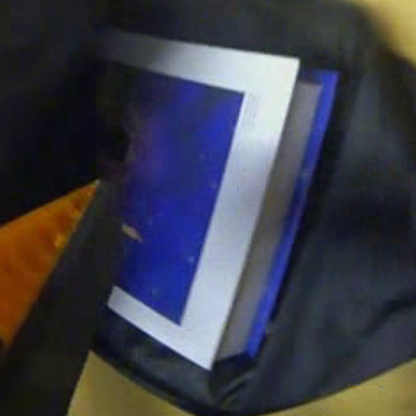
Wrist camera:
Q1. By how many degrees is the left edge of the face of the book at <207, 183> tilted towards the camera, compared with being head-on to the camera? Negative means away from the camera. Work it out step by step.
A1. Normal (right, down, forward): x=-0.68, y=0.05, z=-0.73
Result: -43

